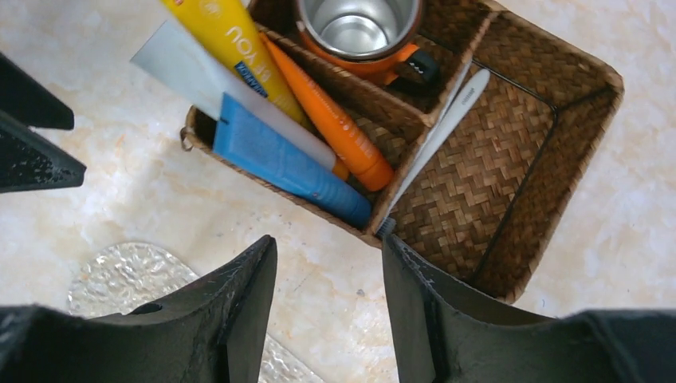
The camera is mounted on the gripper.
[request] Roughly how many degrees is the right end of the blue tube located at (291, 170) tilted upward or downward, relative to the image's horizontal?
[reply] 32° down
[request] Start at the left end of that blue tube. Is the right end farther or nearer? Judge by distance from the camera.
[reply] Farther
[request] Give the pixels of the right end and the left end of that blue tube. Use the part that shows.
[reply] (369, 219) and (207, 119)
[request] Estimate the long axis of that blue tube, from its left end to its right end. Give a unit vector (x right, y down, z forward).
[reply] x=0.63, y=0.41, z=0.66
